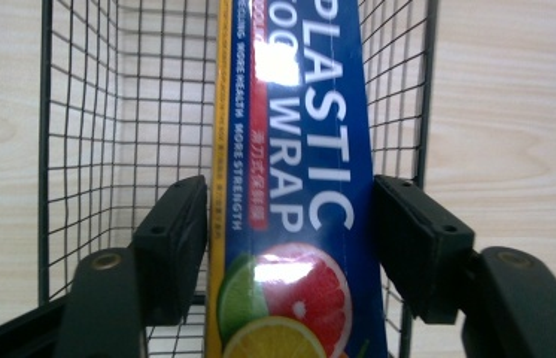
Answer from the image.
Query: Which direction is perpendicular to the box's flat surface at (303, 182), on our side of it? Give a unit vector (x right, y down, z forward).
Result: [0.18, -0.24, -0.95]
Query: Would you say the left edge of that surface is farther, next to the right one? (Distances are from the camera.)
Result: No.
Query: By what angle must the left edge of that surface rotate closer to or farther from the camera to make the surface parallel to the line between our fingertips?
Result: Turn it farther from the camera by 7 deg.
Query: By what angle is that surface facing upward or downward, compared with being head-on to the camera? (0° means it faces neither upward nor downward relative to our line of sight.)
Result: Upward by 14 deg.
